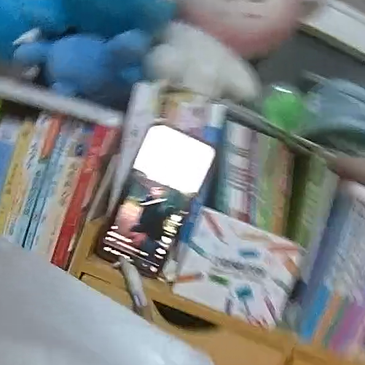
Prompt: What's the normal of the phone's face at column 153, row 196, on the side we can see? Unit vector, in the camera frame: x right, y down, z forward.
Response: [0.19, -0.17, -0.97]

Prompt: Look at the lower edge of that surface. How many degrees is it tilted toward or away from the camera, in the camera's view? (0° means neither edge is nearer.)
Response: toward the camera by 8°

